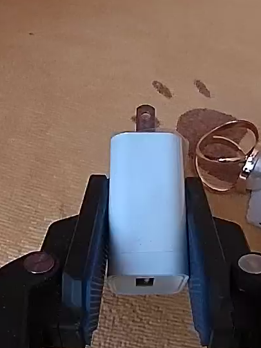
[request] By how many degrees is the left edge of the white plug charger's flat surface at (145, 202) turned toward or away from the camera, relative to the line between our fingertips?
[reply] 0 degrees
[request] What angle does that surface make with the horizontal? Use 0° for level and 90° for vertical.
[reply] 18 degrees
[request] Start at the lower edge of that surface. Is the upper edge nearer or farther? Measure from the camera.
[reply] farther
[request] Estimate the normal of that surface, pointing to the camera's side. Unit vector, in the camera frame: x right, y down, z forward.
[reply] x=-0.02, y=-0.39, z=-0.92
